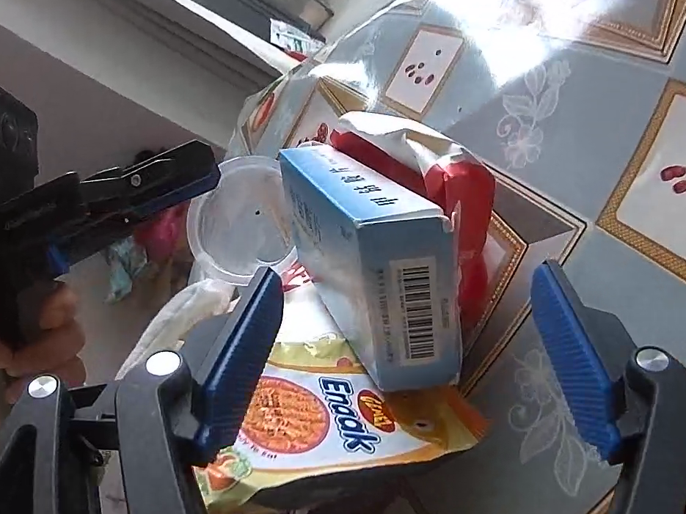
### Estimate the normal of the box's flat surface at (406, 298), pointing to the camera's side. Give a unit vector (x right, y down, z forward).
[-0.07, 0.43, -0.90]

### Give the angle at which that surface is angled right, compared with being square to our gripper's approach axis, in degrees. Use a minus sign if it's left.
3

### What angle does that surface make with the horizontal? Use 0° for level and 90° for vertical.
66°.

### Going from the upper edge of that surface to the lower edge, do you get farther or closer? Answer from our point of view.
Farther.

